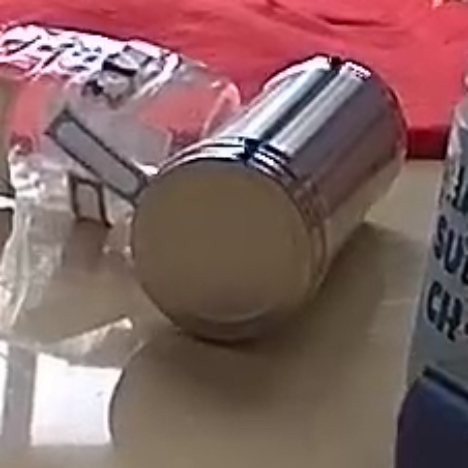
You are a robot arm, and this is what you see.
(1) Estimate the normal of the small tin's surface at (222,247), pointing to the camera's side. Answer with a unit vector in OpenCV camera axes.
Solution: (-0.28, 0.28, -0.92)
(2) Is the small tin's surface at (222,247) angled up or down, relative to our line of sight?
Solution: down
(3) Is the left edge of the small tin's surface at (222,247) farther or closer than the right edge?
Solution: farther
